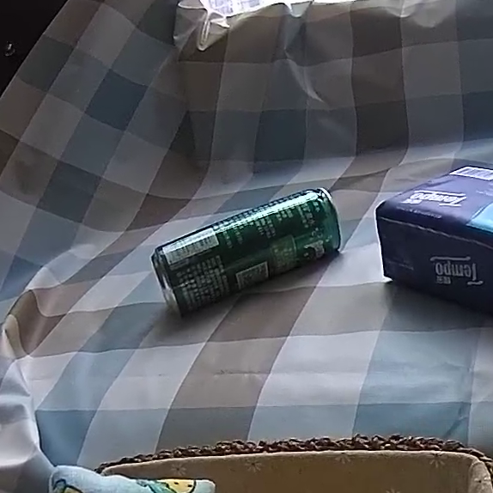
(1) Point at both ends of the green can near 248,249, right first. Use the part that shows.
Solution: 337,213 and 160,288
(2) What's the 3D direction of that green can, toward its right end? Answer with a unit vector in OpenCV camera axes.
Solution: [0.92, -0.36, 0.15]
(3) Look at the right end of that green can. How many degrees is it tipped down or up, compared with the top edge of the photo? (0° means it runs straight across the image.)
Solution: up by 23°
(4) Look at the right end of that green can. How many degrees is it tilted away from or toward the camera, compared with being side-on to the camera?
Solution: away from the camera by 9°
